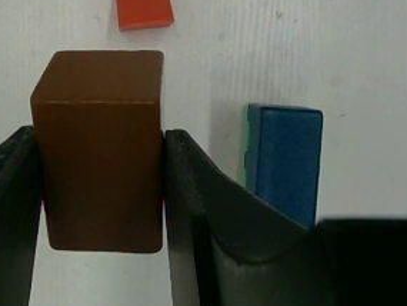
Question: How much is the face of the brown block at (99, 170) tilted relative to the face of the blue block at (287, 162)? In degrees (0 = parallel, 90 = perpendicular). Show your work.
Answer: Normal (right, down, forward): x=0.03, y=0.54, z=-0.84
Other normal: x=0.05, y=0.14, z=-0.99
Result: 25 degrees

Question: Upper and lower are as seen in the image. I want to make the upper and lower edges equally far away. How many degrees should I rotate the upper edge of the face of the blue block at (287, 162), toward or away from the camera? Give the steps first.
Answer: Normal (right, down, forward): x=0.05, y=0.14, z=-0.99
Result: Turn it away from the camera by 9 degrees

